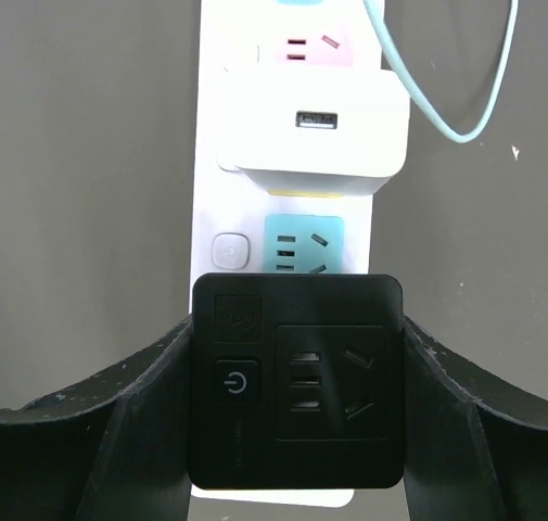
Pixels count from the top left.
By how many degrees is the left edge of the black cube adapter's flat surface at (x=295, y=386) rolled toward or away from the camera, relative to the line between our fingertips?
toward the camera by 1°
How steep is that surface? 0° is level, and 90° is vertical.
12°
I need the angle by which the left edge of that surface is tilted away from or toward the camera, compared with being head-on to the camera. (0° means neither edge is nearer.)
0°
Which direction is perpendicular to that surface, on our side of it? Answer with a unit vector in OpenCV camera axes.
(-0.06, -0.16, -0.99)
